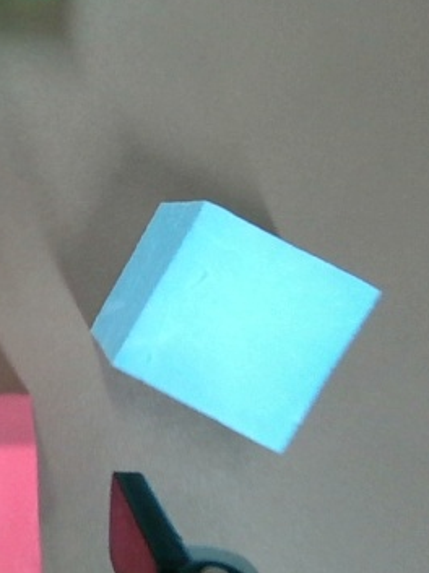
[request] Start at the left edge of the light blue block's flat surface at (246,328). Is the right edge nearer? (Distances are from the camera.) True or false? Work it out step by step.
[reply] Normal (right, down, forward): x=0.27, y=0.10, z=-0.96
Result: false
